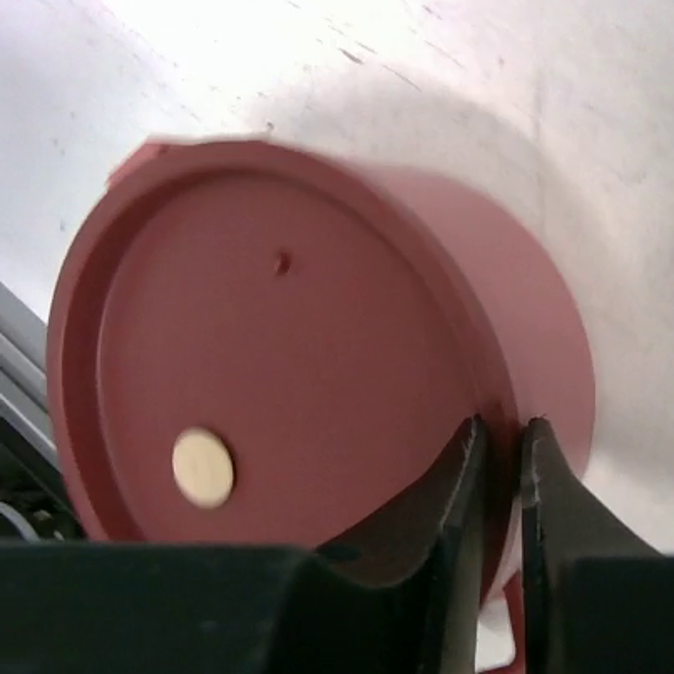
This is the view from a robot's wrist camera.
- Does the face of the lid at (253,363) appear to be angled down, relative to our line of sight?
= Yes
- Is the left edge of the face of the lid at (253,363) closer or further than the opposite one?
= Further
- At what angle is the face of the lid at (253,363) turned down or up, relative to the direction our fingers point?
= 40° up
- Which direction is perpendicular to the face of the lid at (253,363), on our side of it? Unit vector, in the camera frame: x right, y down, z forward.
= (-0.60, 0.14, -0.79)
